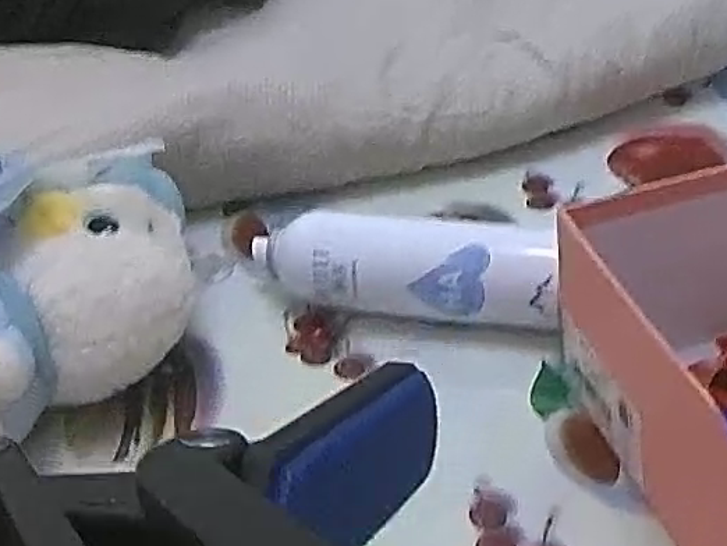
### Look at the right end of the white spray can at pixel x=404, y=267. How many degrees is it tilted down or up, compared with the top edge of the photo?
6° down

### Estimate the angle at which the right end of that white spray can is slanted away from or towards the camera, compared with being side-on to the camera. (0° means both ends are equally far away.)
17° towards the camera

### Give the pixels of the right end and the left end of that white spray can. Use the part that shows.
x=561, y=284 and x=248, y=248

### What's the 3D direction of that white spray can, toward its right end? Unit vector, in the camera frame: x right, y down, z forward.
x=0.94, y=0.10, z=-0.33

